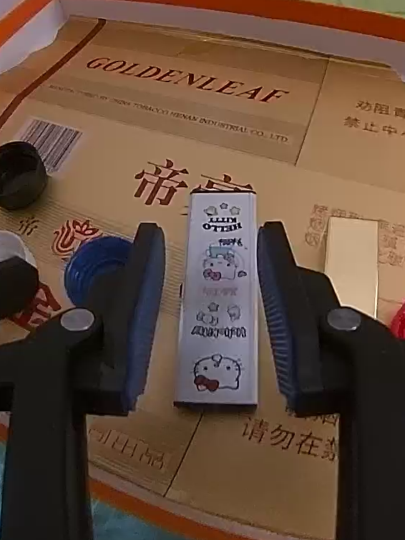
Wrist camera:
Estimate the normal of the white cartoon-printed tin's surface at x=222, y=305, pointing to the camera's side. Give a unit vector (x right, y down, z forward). (-0.10, -0.40, -0.91)
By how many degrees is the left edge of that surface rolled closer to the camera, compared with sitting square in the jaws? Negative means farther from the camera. -5
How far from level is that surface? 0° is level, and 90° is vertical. 4°
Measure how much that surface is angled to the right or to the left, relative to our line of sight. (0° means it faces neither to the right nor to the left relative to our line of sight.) 4° left
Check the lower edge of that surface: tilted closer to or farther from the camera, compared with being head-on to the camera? closer
